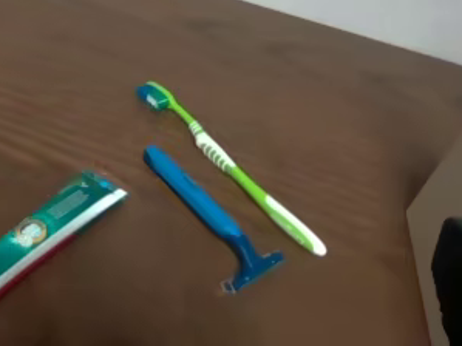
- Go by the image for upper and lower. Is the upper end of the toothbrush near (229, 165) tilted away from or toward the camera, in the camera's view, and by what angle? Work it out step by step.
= Ends: upper (146, 80); lower (320, 258)
Axis, lower to upper (right, down, forward): [-0.64, -0.65, 0.41]
Result: 26° away from the camera
